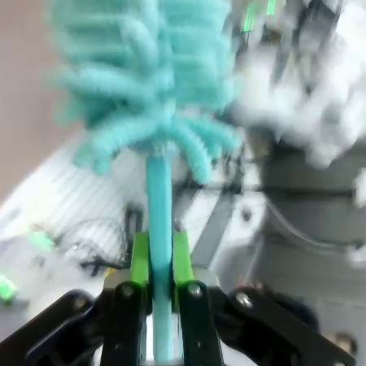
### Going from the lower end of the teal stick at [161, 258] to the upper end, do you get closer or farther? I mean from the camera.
Closer.

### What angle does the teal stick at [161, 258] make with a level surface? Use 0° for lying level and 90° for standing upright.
4°.

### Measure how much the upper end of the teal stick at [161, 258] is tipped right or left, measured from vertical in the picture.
Left by 2°.

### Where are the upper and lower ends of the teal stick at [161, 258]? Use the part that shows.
[157, 156] and [165, 361]

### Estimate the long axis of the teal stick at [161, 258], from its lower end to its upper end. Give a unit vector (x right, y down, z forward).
(-0.02, -0.97, -0.25)

